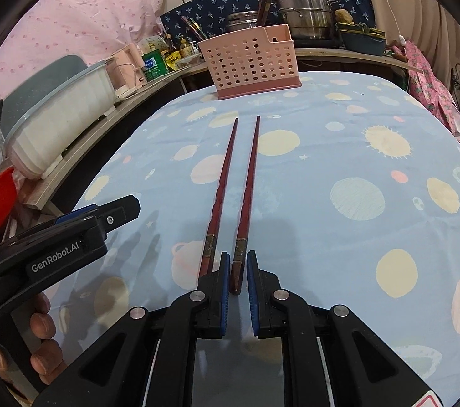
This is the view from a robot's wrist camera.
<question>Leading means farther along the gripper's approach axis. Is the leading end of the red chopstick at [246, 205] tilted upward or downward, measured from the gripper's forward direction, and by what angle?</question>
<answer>up by 38 degrees</answer>
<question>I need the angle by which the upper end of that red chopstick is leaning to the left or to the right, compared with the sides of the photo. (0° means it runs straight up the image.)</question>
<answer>right by 8 degrees</answer>
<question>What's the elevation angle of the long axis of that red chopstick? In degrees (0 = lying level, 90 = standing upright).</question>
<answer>1 degree</answer>
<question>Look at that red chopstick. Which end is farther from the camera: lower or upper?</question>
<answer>upper</answer>
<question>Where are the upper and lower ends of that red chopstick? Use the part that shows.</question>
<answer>[258, 115] and [233, 294]</answer>
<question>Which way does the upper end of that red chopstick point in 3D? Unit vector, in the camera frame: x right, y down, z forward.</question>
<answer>x=0.16, y=-0.76, z=0.62</answer>
